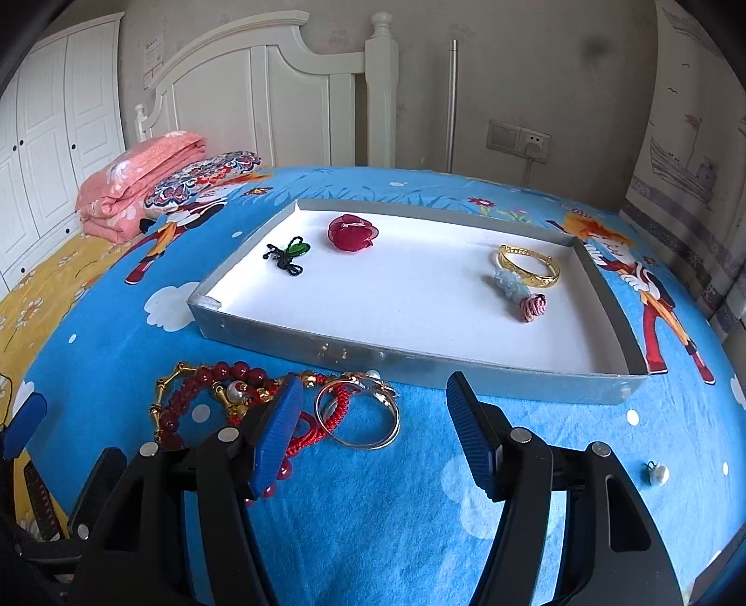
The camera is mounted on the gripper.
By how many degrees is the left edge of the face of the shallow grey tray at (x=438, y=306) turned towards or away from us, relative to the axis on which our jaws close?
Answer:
away by 1 degree
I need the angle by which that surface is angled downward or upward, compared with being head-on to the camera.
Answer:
up by 47 degrees
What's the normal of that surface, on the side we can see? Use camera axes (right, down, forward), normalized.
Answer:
[-0.01, -0.73, -0.69]
